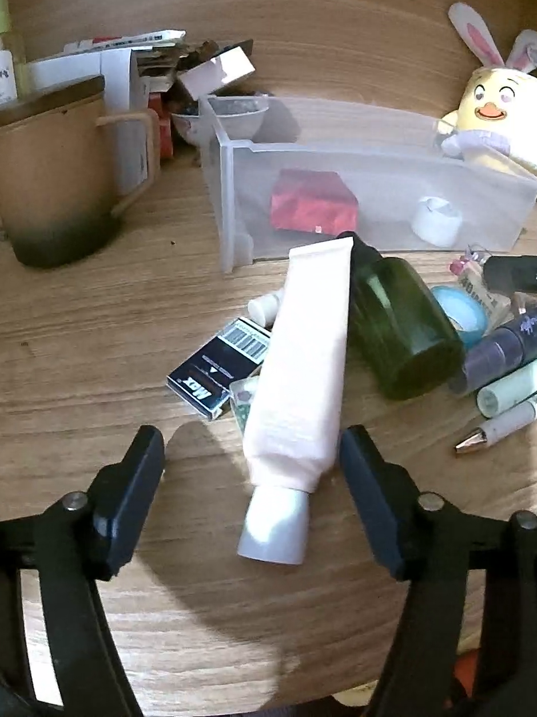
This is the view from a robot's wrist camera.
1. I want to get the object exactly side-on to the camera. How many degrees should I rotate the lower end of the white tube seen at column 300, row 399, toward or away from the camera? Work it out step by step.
Ends: lower column 268, row 561; upper column 323, row 234
Axis, upper to lower (right, down, forward): [-0.19, 0.82, -0.54]
Result: turn it 35° away from the camera
